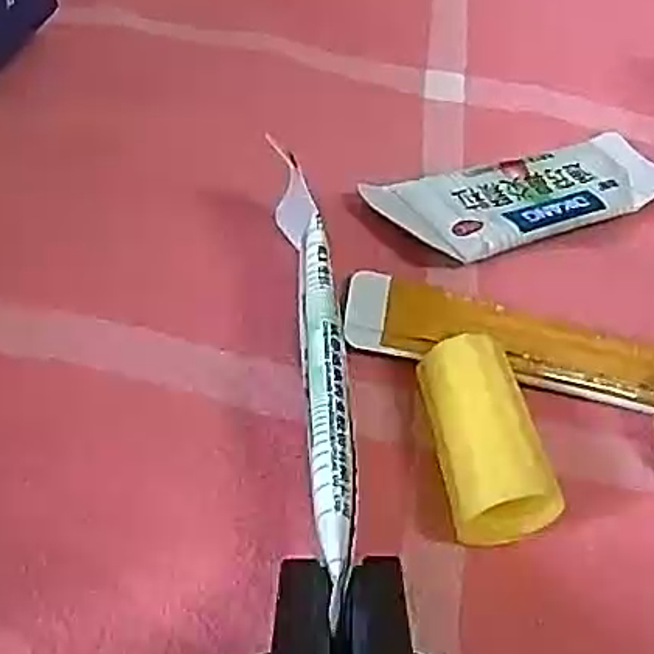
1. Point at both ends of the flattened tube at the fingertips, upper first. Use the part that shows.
column 298, row 152 and column 347, row 596
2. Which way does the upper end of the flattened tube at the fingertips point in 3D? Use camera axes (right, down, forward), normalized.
(-0.09, -0.76, 0.64)
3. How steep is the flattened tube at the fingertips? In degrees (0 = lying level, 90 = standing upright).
1 degree
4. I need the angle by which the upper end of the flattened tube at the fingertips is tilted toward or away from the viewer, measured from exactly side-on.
40 degrees away
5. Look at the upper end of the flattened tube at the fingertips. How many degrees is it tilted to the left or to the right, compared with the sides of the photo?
6 degrees left
